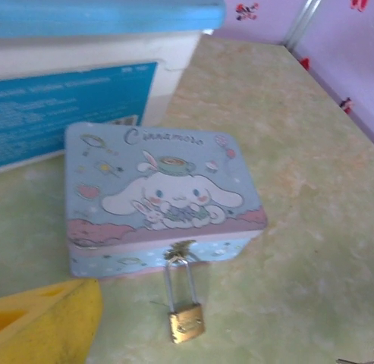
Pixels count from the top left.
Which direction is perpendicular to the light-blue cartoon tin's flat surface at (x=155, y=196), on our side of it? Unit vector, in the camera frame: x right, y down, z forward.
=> [0.28, -0.59, -0.76]
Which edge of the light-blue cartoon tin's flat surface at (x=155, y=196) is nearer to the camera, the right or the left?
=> Left
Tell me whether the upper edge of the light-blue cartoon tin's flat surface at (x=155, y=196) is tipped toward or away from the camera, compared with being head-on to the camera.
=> Away
